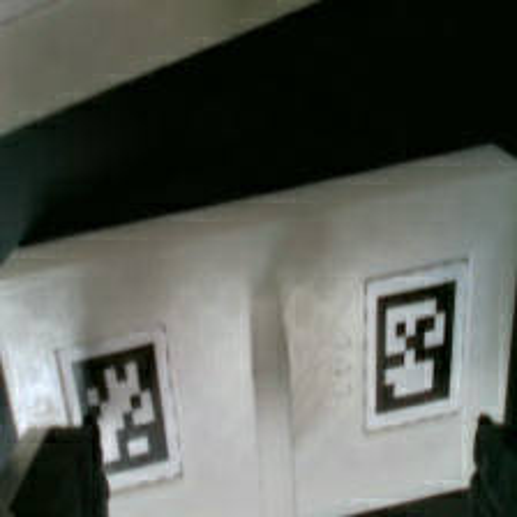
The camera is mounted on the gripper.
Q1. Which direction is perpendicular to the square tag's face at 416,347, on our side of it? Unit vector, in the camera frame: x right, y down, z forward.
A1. (0.06, 0.36, -0.93)

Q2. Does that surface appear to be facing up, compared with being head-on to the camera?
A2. Nope

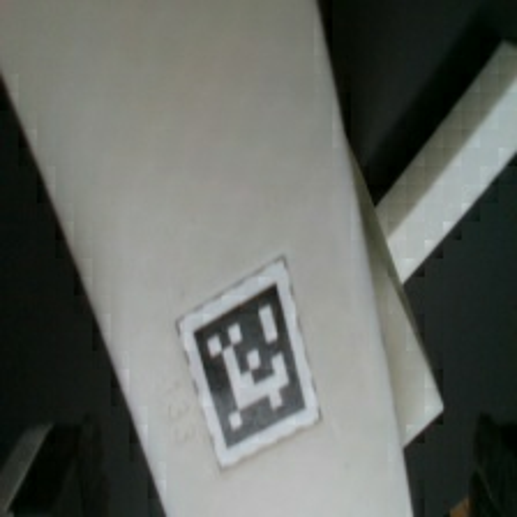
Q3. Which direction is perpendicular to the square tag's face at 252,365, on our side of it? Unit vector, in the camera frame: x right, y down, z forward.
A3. (-0.04, 0.39, -0.92)

